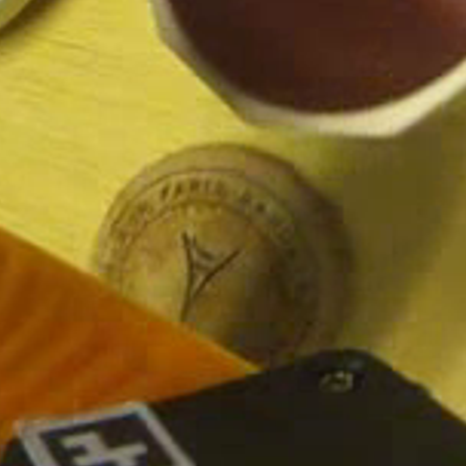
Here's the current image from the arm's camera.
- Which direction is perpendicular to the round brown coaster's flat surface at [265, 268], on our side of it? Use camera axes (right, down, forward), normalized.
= x=-0.53, y=0.13, z=-0.84
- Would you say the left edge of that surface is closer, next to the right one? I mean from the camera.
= No.
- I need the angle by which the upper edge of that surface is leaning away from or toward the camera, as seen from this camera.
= Toward by 11°.
